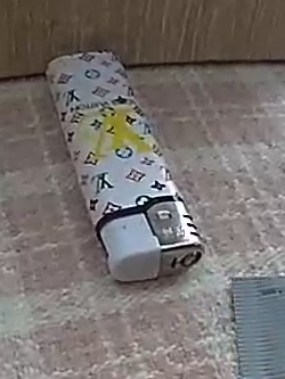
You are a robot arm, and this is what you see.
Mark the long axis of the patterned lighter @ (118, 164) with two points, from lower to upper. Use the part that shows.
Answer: (160, 279) and (79, 49)
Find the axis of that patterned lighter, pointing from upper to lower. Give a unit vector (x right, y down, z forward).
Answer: (0.27, 0.70, -0.67)
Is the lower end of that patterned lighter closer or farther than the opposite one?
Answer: closer
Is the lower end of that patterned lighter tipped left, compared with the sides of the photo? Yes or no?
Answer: no
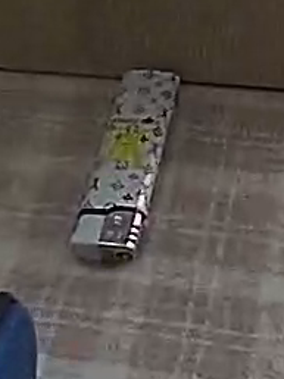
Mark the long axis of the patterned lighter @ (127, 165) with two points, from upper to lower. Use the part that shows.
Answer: (154, 67) and (101, 264)
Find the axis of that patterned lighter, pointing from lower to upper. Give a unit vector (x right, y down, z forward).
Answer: (0.20, -0.79, 0.57)
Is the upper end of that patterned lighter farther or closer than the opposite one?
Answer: farther
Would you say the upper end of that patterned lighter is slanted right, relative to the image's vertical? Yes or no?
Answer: yes
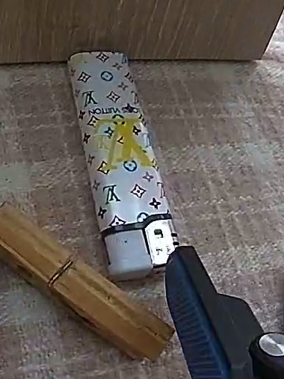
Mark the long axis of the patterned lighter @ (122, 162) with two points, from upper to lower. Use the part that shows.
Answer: (98, 49) and (145, 276)
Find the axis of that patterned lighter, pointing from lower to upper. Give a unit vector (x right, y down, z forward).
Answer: (-0.20, -0.91, 0.36)
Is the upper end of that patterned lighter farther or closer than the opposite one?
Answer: farther
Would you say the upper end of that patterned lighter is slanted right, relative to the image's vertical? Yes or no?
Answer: no
